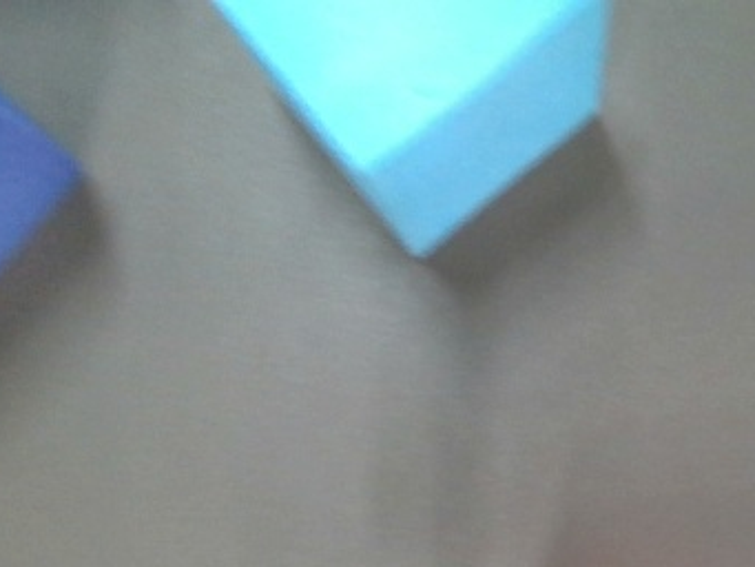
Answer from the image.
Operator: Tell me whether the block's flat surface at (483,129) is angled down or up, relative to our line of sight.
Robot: down
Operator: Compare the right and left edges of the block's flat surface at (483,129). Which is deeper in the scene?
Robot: right
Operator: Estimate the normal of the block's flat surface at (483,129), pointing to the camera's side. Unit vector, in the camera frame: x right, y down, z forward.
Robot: x=0.59, y=0.74, z=-0.31
